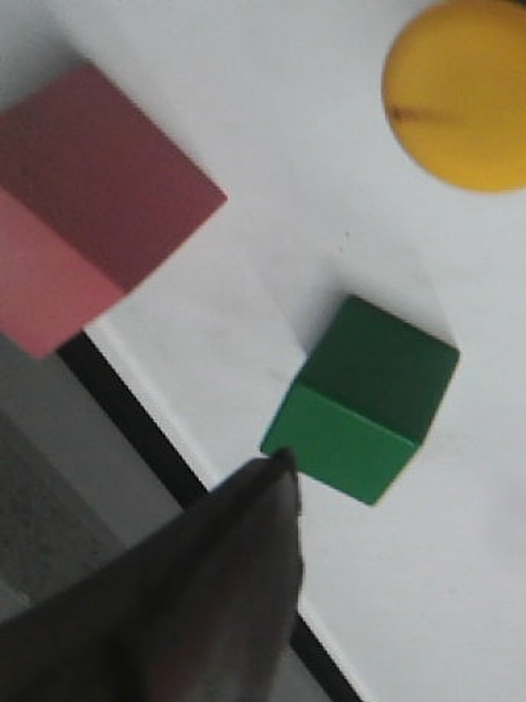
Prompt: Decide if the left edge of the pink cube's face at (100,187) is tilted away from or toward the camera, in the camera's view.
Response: Toward

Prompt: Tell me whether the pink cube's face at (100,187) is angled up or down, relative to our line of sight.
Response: Up

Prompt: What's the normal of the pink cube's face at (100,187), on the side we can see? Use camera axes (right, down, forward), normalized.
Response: x=0.56, y=-0.32, z=-0.77

